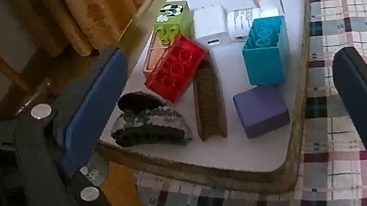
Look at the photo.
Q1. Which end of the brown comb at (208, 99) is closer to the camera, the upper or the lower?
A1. lower

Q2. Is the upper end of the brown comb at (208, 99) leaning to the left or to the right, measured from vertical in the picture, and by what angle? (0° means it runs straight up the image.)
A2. left by 6°

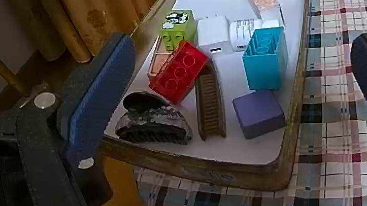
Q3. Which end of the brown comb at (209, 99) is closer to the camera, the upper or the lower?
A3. lower

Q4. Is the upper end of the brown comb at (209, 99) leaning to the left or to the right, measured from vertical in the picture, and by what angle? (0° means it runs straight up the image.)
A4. left by 4°

